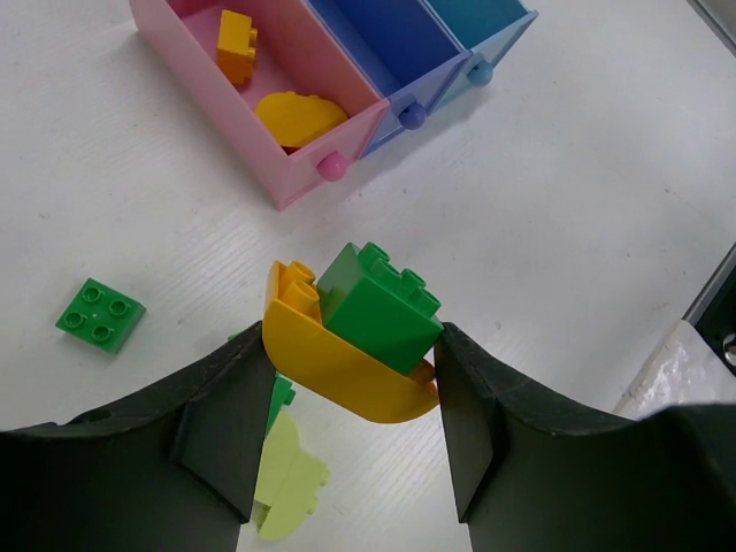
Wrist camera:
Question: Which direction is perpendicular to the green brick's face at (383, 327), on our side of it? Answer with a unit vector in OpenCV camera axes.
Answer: (0.09, 0.38, -0.92)

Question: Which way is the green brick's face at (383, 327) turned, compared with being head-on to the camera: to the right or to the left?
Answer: to the right

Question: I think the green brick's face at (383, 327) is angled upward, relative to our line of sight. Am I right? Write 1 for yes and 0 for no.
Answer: 0

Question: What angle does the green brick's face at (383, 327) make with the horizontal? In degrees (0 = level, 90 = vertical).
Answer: 37°

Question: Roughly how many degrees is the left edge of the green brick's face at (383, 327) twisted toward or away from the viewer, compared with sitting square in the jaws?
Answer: 6° toward the viewer

